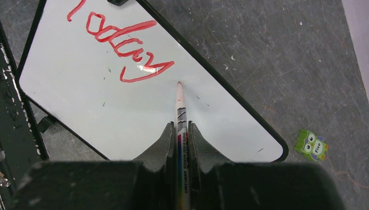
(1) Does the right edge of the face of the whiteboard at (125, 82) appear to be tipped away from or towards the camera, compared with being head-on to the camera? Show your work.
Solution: Normal (right, down, forward): [-0.22, 0.47, -0.85]
Result: towards
